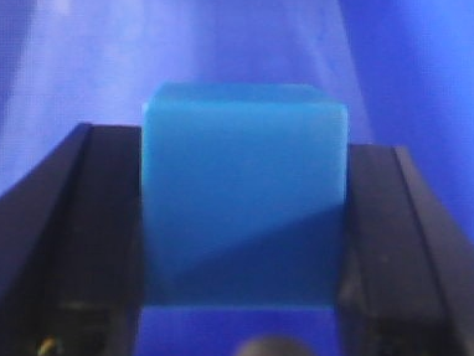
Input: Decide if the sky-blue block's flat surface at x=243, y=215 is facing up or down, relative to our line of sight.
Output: Down
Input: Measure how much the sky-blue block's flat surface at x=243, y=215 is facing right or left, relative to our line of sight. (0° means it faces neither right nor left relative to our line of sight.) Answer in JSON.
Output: {"direction": "right", "degrees": 7}
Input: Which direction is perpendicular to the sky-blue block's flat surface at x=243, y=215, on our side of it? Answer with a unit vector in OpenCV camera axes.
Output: [0.09, 0.40, -0.91]
